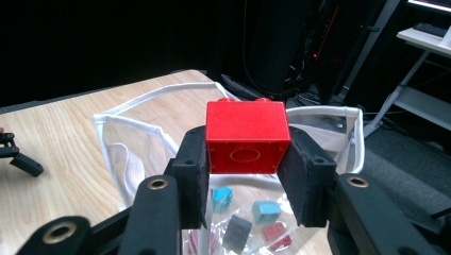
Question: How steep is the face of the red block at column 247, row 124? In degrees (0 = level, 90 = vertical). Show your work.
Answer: Normal (right, down, forward): [0.02, -0.57, -0.82]
Up: [0.15, -0.77, -0.63]
Result: 17 deg

